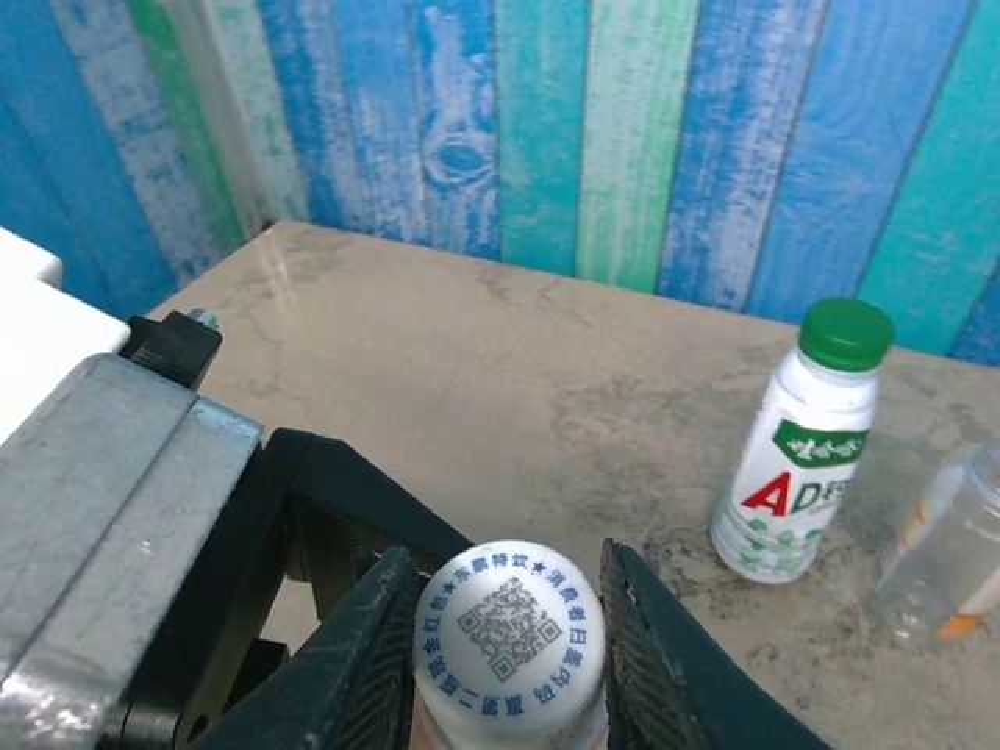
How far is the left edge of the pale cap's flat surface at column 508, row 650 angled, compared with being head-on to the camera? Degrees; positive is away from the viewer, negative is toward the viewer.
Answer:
0
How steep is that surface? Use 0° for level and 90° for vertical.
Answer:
8 deg
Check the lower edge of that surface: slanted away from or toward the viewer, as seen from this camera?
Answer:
Toward the viewer
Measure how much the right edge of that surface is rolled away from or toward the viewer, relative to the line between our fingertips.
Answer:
Away from the viewer by 1 deg
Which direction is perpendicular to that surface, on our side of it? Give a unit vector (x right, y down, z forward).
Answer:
x=-0.01, y=-0.64, z=-0.76
